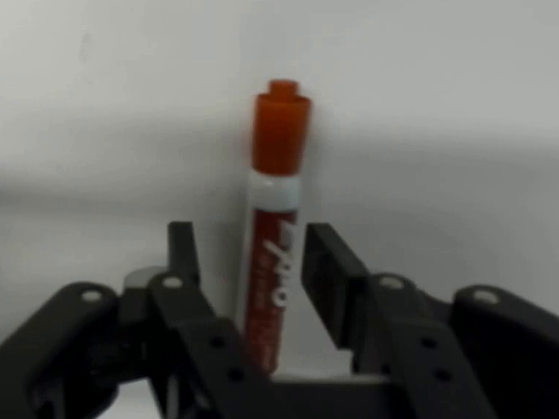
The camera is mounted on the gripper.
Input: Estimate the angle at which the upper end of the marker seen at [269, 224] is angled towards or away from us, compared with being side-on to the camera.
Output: 18 deg towards us
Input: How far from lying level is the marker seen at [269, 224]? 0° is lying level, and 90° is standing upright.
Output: 5 deg
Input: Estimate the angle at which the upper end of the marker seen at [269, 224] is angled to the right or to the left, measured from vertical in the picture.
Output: 6 deg to the right
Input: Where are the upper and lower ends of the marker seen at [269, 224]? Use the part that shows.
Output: [285, 80] and [254, 370]
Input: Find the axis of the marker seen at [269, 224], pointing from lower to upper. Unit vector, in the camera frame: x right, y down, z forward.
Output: (0.11, -0.96, -0.27)
